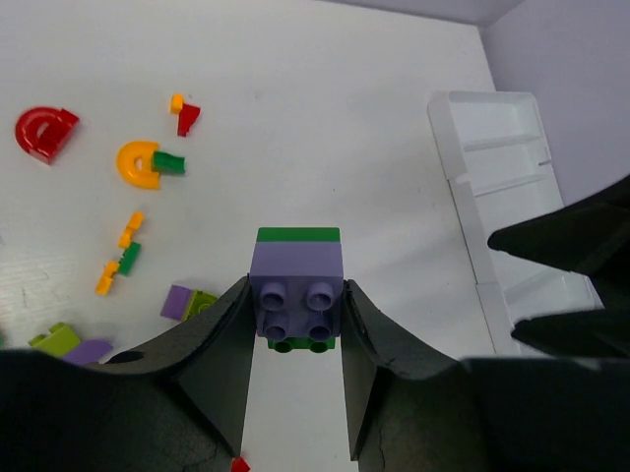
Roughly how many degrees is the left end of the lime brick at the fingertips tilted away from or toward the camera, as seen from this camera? 8° away
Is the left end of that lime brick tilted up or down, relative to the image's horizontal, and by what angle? 0°
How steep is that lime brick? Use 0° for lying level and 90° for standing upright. 36°
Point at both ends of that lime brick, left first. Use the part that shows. column 257, row 234 and column 340, row 234
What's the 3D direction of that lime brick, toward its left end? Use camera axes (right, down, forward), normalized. [-0.99, 0.00, 0.10]
